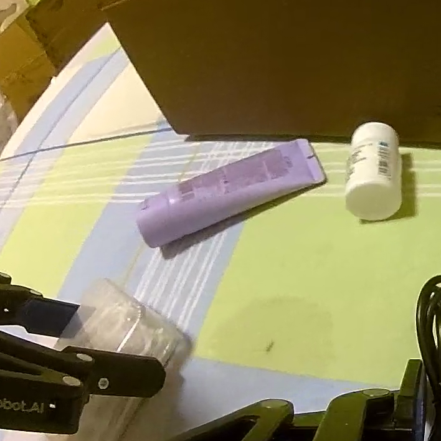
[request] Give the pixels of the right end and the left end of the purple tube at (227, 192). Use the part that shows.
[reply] (318, 157) and (139, 231)
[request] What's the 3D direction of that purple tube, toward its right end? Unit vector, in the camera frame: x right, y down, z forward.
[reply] x=0.93, y=-0.37, z=0.01
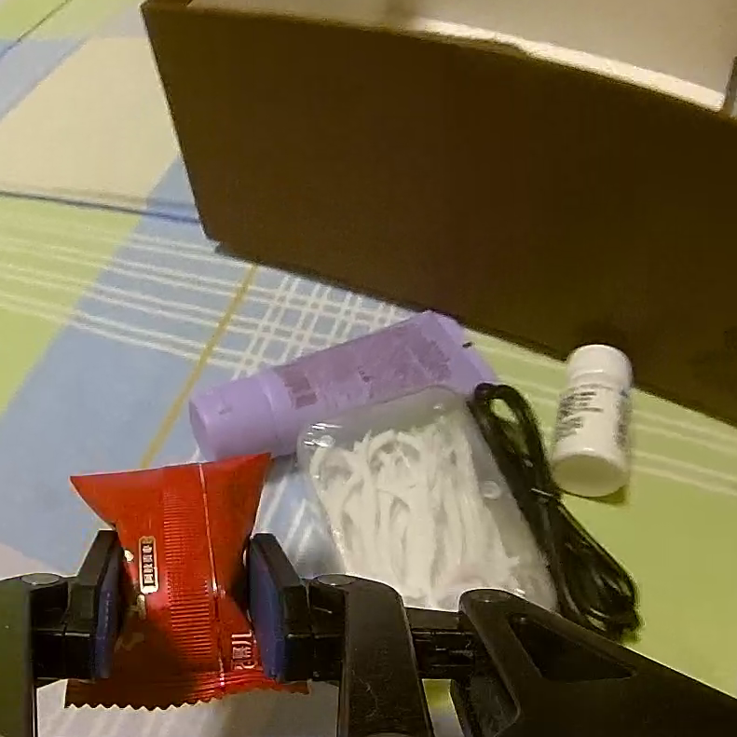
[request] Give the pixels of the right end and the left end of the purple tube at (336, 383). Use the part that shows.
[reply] (476, 324) and (196, 440)
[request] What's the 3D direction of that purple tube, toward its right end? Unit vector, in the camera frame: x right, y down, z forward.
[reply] x=0.78, y=-0.32, z=0.53
